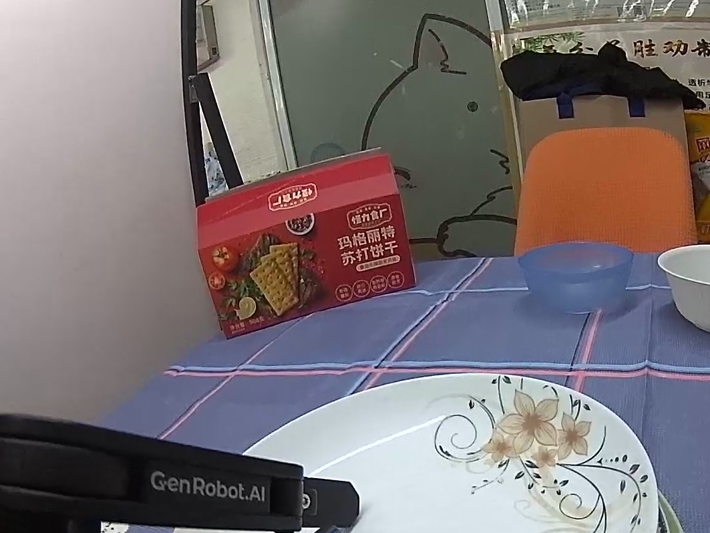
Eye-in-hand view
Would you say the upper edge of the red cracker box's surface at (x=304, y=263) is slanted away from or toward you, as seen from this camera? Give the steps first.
Normal (right, down, forward): (0.03, 0.19, -0.98)
Result: toward

